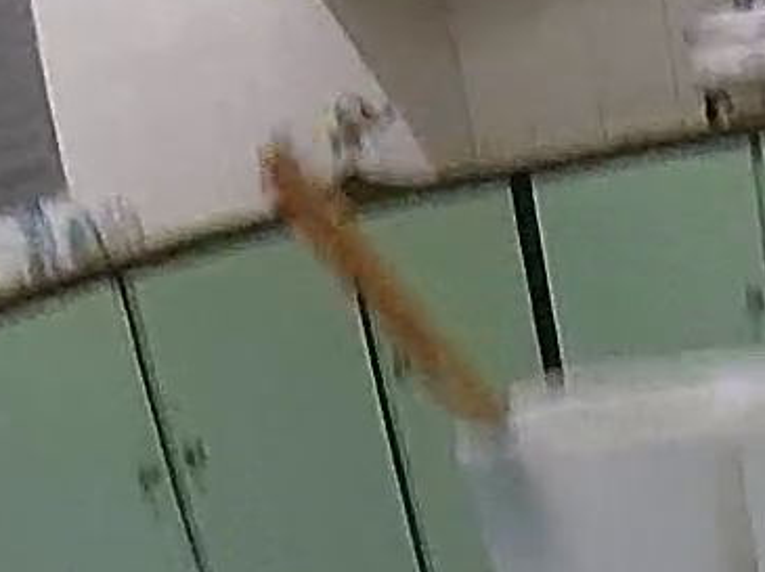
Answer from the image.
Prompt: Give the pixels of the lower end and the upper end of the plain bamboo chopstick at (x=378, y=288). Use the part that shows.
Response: (x=495, y=429) and (x=261, y=151)

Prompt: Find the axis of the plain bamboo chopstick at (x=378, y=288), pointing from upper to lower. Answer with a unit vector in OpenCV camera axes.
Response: [0.63, 0.78, 0.02]

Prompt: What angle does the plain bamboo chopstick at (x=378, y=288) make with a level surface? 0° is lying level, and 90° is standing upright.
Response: 63 deg.

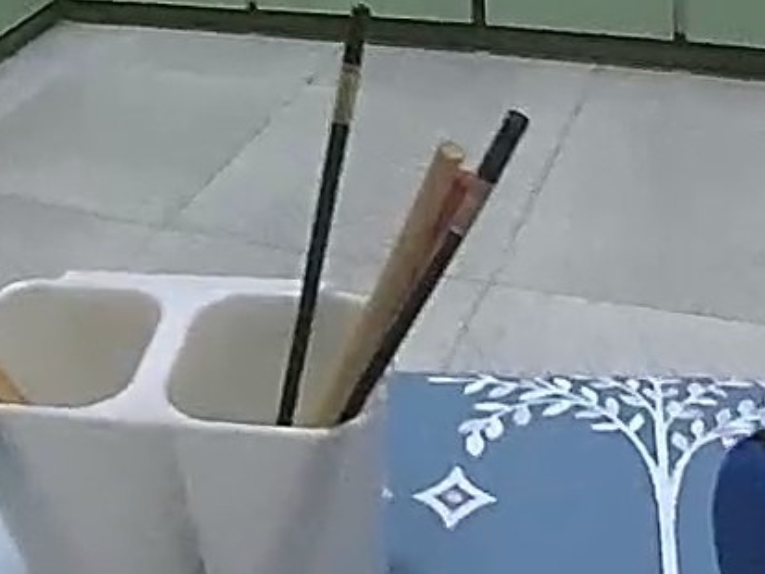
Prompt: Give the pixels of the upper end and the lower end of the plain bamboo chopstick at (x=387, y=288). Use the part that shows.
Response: (x=461, y=148) and (x=312, y=427)

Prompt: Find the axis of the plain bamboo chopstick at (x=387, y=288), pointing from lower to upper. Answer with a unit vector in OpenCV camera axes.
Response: [0.33, -0.63, -0.70]

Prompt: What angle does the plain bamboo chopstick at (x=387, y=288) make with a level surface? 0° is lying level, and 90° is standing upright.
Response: 65 deg.

